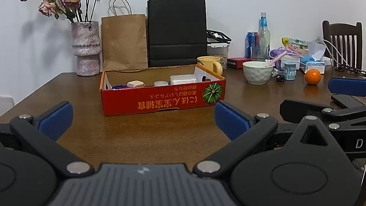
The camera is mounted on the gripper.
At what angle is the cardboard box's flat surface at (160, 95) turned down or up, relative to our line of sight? Down by 21°
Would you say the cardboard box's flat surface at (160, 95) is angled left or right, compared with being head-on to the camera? Right
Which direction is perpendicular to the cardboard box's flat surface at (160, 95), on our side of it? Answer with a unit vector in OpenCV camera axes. x=0.31, y=0.38, z=-0.87
